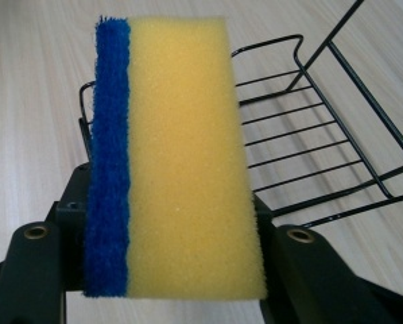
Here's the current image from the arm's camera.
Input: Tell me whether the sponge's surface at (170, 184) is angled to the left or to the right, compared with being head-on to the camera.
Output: right
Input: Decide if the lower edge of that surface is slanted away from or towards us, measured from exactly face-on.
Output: towards
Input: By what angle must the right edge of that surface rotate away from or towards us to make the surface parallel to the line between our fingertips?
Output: 0°
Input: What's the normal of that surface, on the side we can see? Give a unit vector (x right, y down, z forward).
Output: (0.26, -0.30, -0.92)
